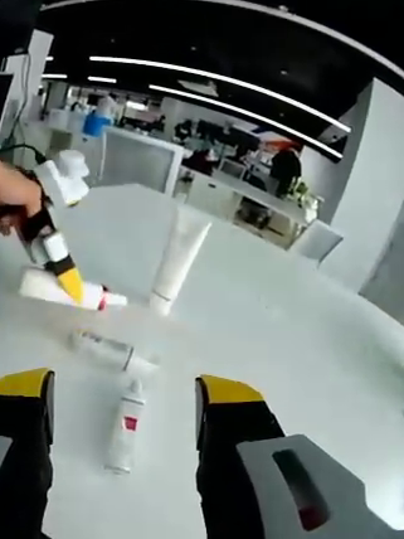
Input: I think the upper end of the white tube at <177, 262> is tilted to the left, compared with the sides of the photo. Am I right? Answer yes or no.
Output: no
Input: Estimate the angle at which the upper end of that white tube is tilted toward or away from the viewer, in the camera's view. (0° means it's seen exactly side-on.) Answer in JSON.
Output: {"direction": "toward", "degrees": 25}
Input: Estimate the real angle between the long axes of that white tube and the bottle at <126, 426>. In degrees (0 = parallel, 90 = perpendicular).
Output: 88 degrees
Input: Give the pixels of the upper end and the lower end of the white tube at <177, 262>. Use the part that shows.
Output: <196, 211> and <155, 311>
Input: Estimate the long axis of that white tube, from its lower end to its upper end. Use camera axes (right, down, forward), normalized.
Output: [0.39, -0.83, -0.39]
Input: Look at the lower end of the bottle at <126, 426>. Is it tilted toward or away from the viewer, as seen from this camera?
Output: toward
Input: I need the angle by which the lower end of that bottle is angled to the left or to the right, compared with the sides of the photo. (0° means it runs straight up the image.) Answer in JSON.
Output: {"direction": "left", "degrees": 12}
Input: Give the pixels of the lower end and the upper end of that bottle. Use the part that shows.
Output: <116, 472> and <136, 379>
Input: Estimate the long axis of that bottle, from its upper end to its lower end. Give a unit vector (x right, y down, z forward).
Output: [0.08, 0.49, -0.87]
